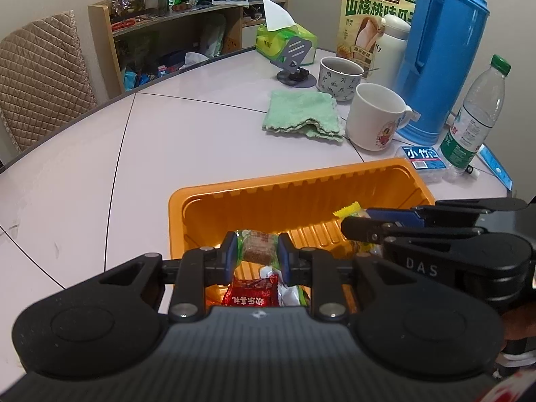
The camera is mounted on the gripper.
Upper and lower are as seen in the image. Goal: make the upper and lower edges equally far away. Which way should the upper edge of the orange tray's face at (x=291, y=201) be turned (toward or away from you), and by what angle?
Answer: turn it away from me by 41°
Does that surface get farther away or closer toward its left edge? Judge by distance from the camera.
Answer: closer
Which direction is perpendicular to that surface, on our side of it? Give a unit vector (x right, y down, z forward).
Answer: (0.27, 0.61, -0.74)
